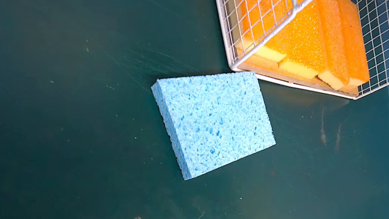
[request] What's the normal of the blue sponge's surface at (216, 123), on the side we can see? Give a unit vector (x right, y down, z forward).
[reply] (0.52, -0.35, -0.77)
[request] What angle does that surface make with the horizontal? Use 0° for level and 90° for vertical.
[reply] 1 deg
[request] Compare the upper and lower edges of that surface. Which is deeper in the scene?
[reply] upper
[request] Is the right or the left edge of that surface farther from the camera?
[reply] right
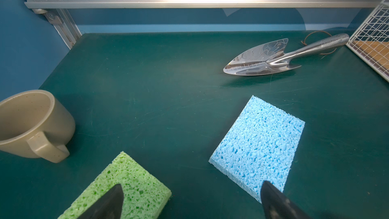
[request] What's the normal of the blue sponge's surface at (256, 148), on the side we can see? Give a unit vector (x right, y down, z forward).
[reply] (0.07, -0.60, -0.80)
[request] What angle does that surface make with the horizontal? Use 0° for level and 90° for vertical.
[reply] 2 deg
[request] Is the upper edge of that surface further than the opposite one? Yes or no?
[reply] yes
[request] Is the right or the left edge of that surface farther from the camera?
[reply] right
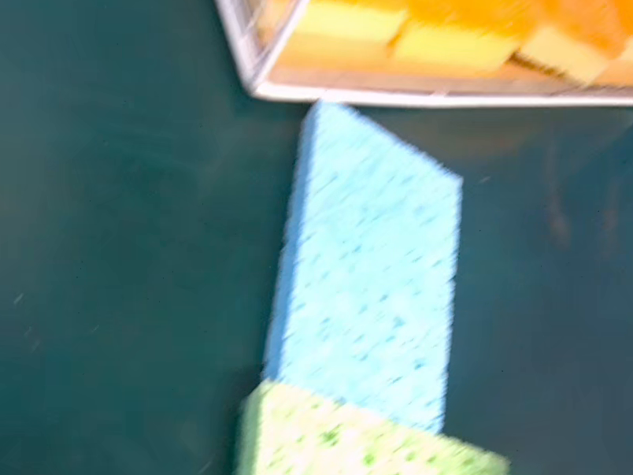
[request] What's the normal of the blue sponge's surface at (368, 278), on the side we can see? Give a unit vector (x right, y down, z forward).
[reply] (0.54, -0.45, -0.71)
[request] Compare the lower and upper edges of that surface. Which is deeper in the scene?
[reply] upper
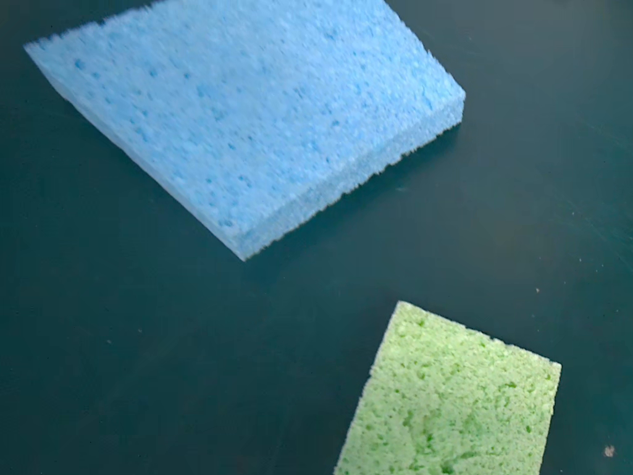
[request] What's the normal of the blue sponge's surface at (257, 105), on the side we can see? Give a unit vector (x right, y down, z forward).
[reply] (-0.08, -0.49, -0.87)
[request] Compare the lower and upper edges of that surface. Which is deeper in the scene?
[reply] upper
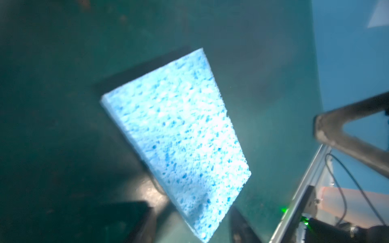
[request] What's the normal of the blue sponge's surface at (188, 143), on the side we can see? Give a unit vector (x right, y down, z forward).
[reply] (0.56, -0.05, -0.83)
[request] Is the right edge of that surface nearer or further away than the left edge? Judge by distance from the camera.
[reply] further away
